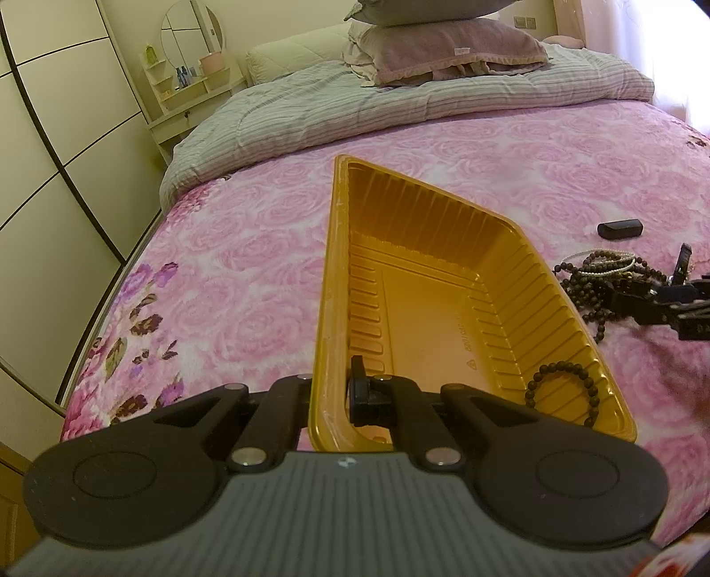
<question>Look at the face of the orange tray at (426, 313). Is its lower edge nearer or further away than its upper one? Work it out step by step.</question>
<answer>Normal (right, down, forward): [0.35, -0.70, -0.62]
Result: Nearer</answer>
